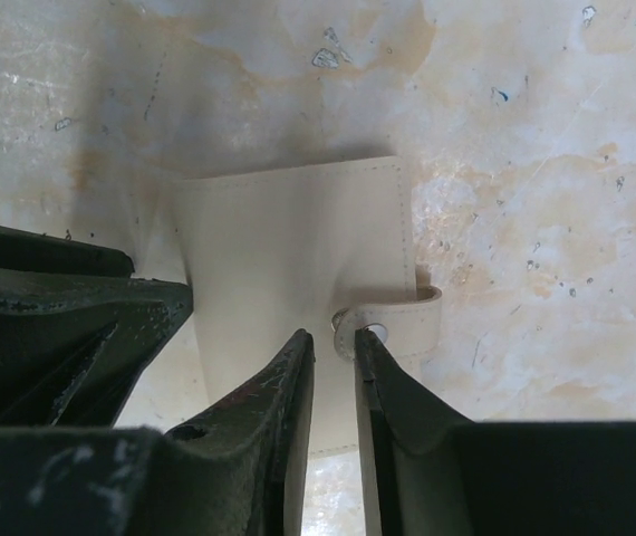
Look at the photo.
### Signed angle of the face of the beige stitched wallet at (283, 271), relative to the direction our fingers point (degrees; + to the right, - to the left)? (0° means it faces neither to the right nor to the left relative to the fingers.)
6

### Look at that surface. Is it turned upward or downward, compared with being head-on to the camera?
Down

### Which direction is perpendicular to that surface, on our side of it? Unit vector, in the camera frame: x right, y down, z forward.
x=0.04, y=0.29, z=-0.96

